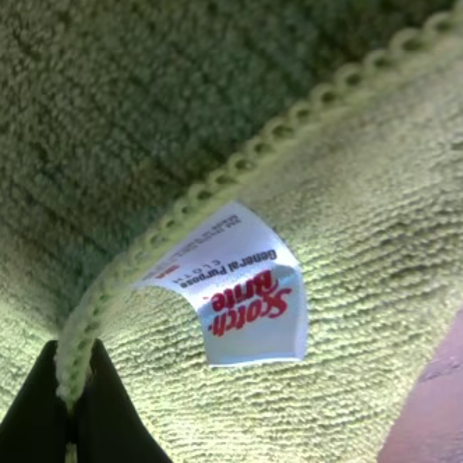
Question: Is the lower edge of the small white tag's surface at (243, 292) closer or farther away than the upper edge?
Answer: Farther away

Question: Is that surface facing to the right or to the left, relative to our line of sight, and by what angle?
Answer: 7° right

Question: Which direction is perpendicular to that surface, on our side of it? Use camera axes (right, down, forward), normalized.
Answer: (0.08, 0.56, -0.83)

